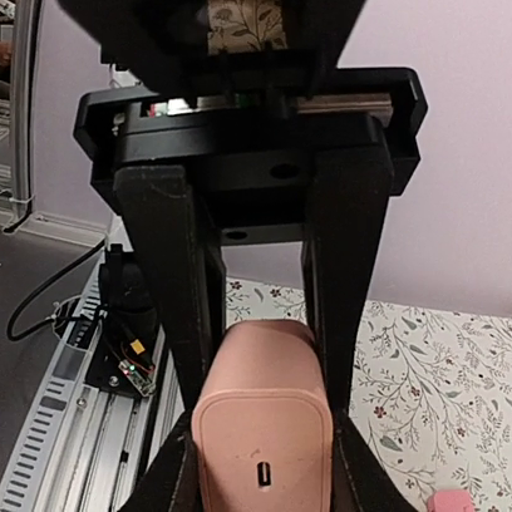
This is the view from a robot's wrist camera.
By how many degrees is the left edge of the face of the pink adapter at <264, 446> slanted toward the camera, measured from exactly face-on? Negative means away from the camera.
-1
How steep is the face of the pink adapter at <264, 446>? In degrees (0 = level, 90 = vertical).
62 deg
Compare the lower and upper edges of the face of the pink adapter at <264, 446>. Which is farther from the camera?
Lower
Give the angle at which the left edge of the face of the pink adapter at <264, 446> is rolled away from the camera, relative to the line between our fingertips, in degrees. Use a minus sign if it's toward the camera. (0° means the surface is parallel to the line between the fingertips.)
1
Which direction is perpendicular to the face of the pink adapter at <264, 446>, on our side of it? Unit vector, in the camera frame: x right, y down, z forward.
x=-0.03, y=0.13, z=-0.99
